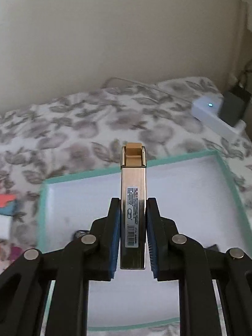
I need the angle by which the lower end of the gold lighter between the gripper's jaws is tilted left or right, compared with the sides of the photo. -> 0°
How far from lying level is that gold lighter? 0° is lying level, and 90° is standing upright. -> 23°
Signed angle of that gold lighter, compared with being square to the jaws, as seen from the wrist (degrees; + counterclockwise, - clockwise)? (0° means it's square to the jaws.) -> 0
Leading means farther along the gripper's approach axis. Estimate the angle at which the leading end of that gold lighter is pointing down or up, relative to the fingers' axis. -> 62° up
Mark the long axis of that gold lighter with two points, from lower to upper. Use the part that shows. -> (133, 269) and (133, 143)
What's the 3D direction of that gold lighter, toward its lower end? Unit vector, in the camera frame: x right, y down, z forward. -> [0.00, 0.99, -0.15]
